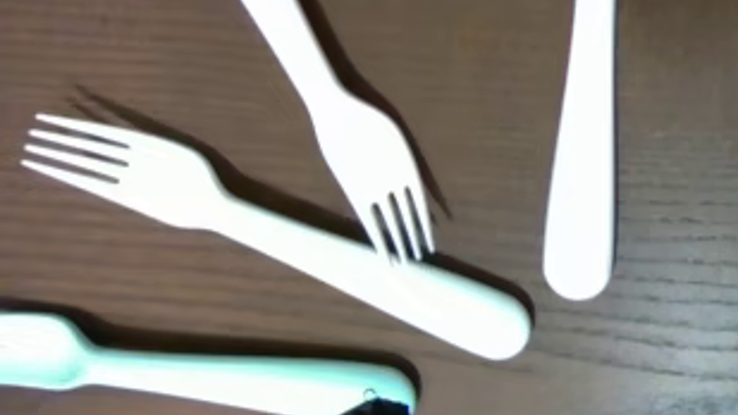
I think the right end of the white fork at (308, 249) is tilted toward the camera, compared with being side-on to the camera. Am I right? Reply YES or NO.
YES
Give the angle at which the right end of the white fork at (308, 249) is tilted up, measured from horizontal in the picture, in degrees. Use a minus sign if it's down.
-24
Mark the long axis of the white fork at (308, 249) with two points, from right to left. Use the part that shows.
(524, 344) and (30, 126)
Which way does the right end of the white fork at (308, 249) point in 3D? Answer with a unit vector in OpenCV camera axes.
x=0.83, y=0.42, z=-0.36
